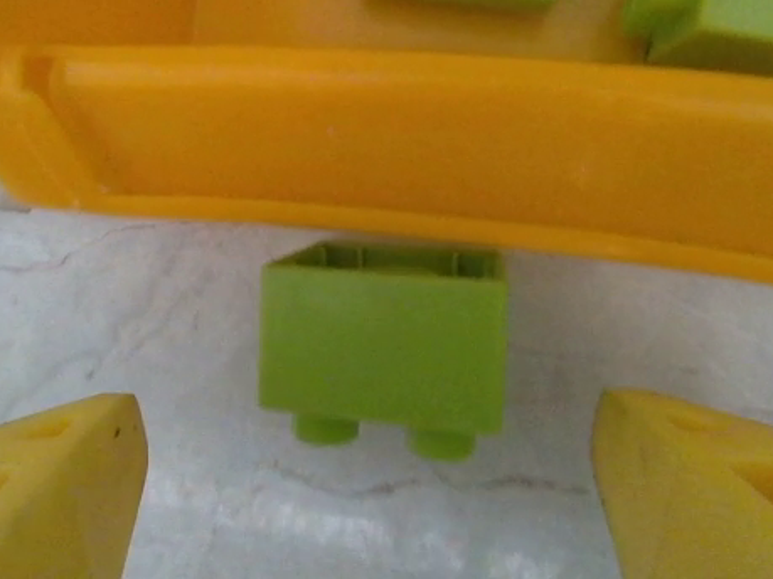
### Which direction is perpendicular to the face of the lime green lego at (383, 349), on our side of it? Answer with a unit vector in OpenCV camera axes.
(-0.15, 0.16, -0.98)

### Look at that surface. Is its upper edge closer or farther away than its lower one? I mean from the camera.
closer

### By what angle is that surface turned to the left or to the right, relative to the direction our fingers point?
left by 12°

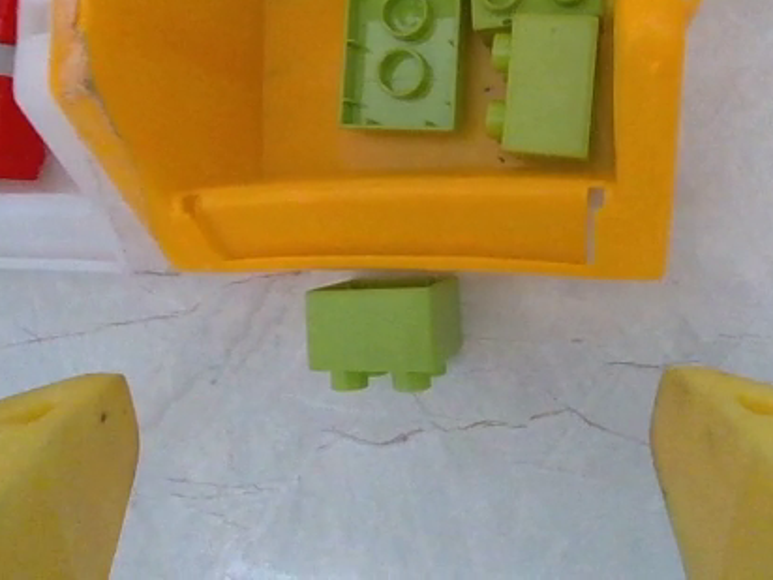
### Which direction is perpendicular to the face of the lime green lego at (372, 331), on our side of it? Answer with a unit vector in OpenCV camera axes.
(-0.29, 0.08, -0.96)

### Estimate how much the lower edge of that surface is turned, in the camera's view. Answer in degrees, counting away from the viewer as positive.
8

